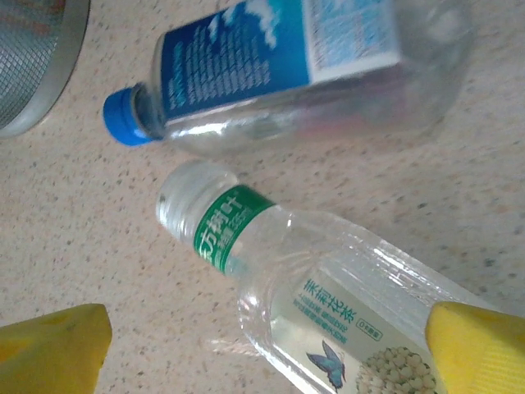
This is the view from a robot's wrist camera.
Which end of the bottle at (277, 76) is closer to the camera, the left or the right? Right.
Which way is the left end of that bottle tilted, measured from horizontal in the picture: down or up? Down.
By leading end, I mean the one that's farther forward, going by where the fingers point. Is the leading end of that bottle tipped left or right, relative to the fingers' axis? Left.
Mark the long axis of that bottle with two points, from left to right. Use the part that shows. (102, 111) and (473, 38)
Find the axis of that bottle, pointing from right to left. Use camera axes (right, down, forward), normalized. [-0.92, 0.04, 0.40]
